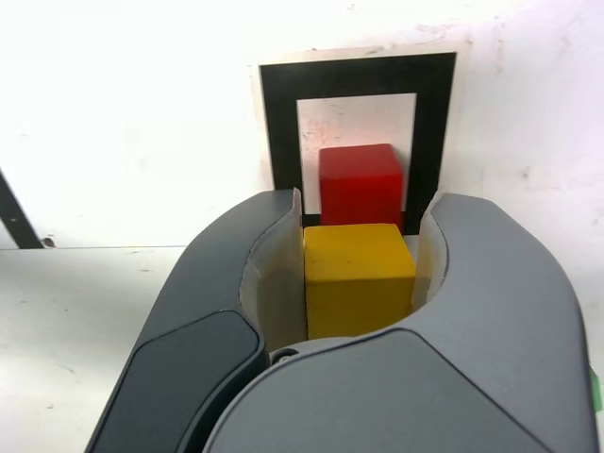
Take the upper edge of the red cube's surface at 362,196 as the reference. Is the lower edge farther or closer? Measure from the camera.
farther

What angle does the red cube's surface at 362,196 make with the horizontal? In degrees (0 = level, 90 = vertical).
3 degrees

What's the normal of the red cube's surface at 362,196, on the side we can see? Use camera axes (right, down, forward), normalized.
x=-0.05, y=0.49, z=-0.87

